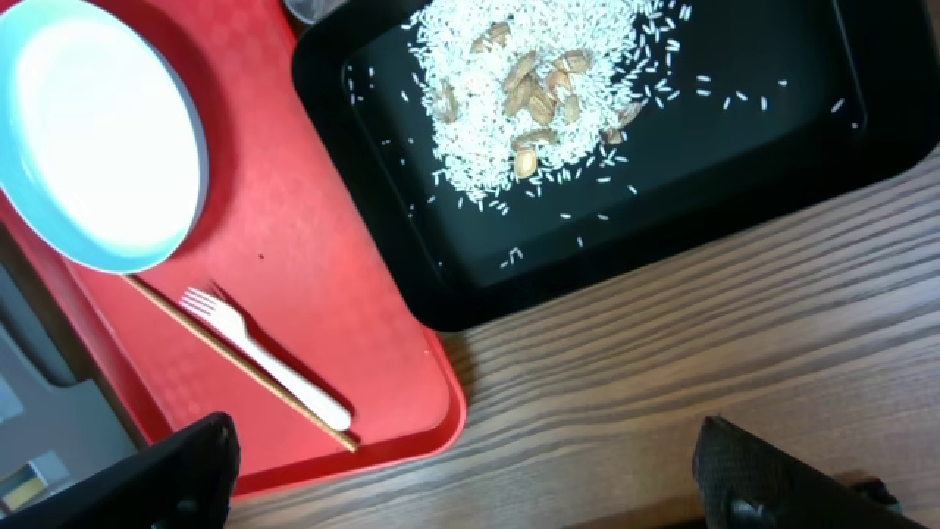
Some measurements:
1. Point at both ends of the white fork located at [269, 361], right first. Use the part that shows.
[347, 429] and [188, 289]
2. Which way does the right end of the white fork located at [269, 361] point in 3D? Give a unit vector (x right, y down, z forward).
[0.75, 0.66, 0.02]
